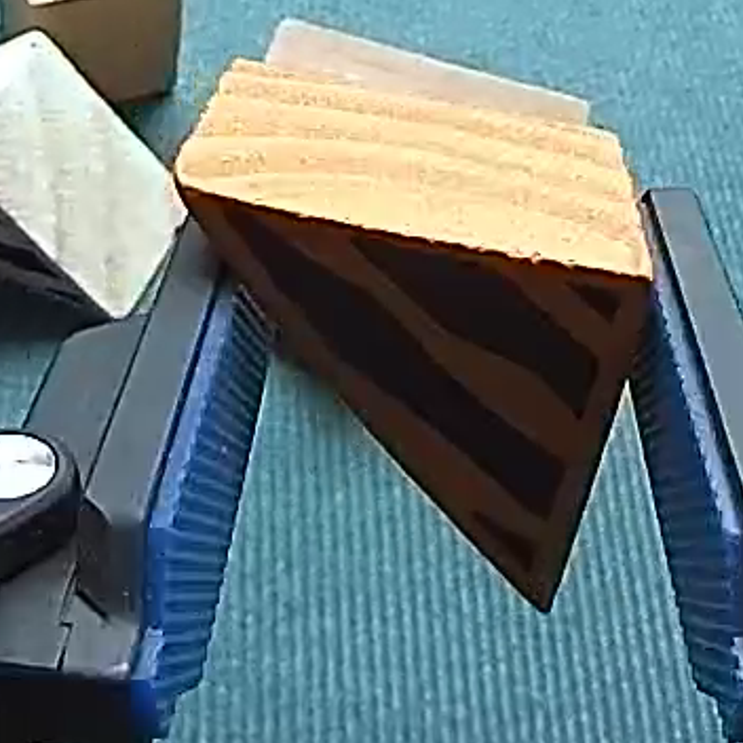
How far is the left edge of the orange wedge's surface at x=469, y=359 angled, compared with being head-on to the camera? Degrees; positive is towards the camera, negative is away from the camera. -8
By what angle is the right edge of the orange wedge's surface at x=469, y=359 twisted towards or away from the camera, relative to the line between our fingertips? 8° towards
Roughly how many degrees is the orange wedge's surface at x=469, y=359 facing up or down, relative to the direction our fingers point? 6° down
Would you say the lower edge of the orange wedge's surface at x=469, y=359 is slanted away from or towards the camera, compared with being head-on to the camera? Away
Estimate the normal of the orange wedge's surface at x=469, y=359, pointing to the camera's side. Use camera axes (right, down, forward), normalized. x=-0.16, y=0.67, z=-0.72
